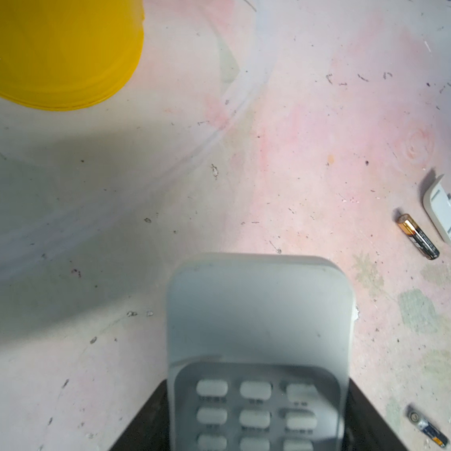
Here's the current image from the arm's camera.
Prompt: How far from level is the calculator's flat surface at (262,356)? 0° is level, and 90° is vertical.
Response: 23 degrees

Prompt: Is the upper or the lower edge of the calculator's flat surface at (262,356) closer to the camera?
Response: upper

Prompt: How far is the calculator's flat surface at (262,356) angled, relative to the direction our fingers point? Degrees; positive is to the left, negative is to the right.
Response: 2

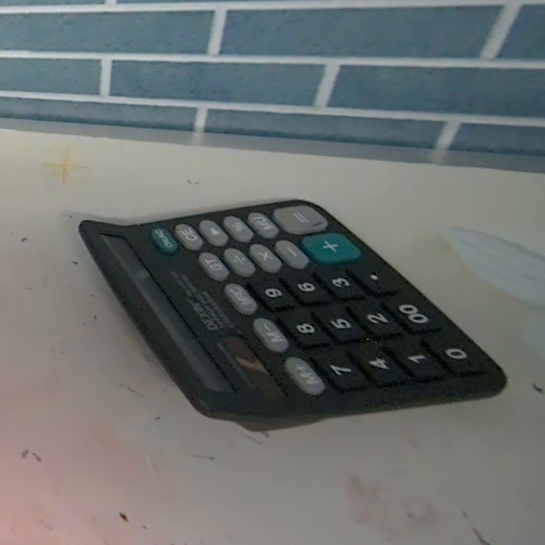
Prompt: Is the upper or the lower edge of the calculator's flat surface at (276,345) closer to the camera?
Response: lower

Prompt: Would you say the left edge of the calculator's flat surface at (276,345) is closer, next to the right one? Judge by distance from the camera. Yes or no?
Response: yes

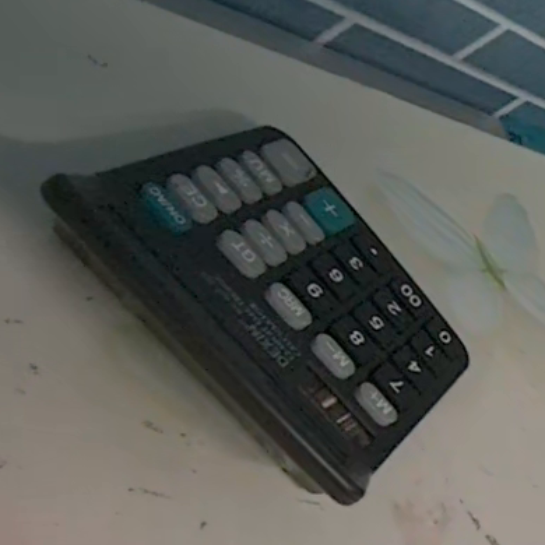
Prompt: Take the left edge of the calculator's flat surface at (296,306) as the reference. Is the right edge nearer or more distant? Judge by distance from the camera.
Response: more distant

